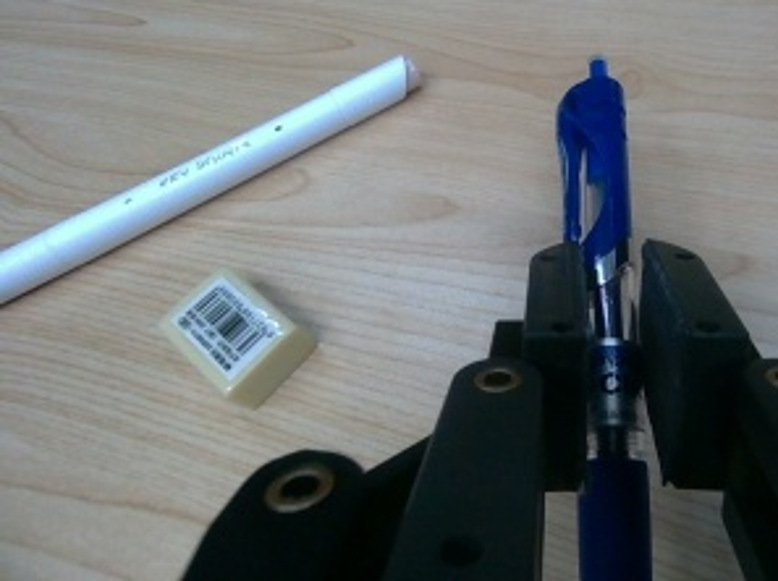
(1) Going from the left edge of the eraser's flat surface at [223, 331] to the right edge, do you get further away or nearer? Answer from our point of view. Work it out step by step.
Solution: Normal (right, down, forward): x=-0.35, y=-0.45, z=-0.82
Result: nearer
